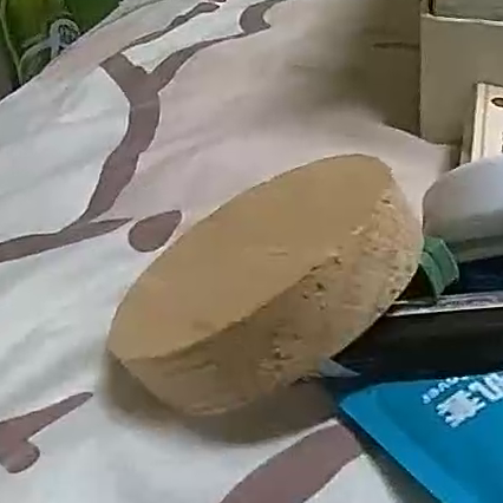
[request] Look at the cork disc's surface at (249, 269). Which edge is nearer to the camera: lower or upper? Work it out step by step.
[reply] Normal (right, down, forward): [-0.51, -0.78, -0.37]
Result: the lower edge
